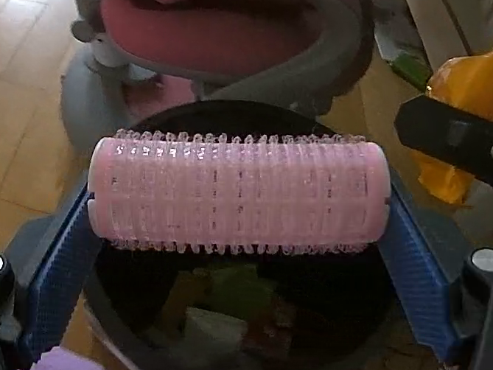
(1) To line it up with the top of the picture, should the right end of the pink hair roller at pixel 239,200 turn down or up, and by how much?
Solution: turn it down by 1°
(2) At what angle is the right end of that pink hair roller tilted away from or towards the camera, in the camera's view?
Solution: away by 4°
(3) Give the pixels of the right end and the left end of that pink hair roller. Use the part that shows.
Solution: 391,191 and 87,198
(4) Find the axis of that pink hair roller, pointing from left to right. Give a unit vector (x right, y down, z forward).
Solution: x=1.00, y=-0.02, z=0.08
